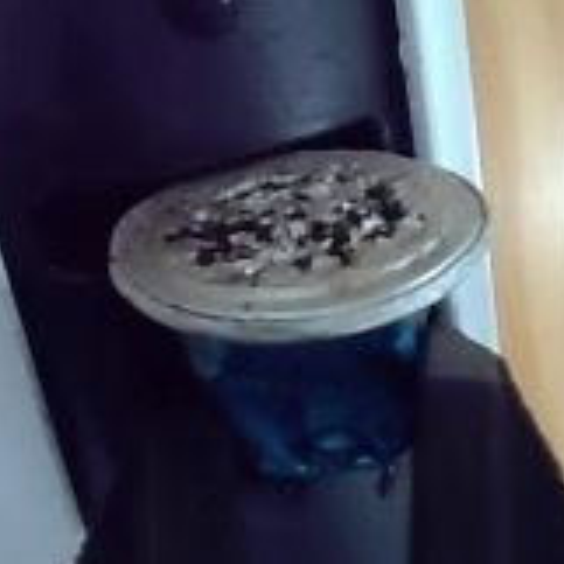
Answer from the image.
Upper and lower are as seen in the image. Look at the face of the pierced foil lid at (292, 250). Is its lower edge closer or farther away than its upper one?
Closer

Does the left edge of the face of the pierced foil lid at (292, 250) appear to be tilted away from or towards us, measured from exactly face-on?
Away

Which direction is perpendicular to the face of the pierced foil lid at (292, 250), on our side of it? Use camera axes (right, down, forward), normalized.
x=-0.11, y=-0.82, z=-0.57

